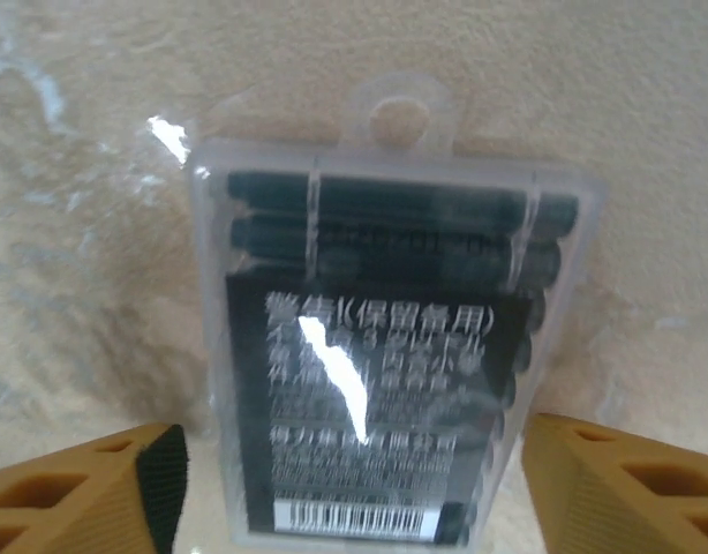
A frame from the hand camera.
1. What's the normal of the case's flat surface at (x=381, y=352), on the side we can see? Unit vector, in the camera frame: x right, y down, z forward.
x=-0.02, y=0.45, z=-0.89
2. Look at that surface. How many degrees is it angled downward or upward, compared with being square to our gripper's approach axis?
1 degree down
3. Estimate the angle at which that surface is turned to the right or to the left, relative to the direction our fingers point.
2 degrees left
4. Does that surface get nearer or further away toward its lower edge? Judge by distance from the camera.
Further away
